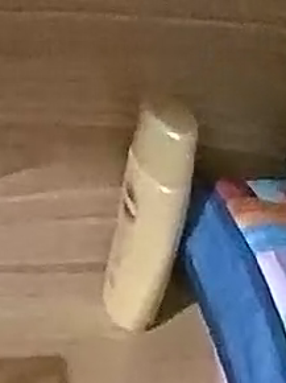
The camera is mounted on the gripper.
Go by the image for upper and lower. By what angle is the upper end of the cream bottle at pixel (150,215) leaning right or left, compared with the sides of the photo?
11 degrees right.
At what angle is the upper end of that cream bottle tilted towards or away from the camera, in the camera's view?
31 degrees towards the camera.
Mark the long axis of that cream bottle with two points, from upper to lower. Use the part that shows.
(169,100) and (124,328)
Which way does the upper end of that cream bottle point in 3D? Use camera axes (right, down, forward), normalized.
(0.17, -0.86, -0.49)
